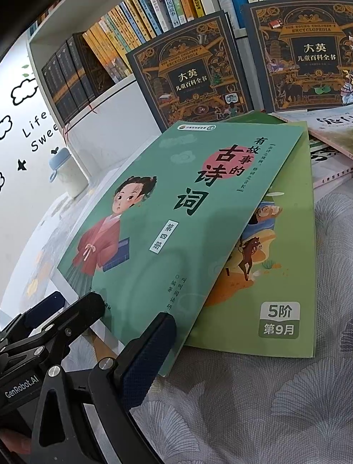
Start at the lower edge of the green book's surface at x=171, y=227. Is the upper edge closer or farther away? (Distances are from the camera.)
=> farther away
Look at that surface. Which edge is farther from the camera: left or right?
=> left
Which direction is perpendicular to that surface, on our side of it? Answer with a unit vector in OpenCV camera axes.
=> [-0.44, -0.56, -0.70]
